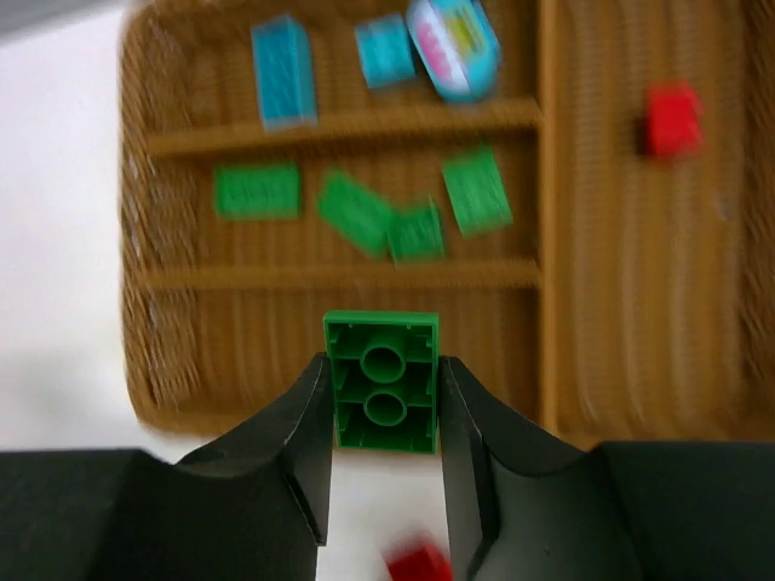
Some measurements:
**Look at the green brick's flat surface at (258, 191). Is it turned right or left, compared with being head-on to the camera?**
left

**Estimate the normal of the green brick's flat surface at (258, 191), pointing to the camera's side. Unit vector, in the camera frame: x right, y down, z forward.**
(-0.28, 0.18, -0.94)

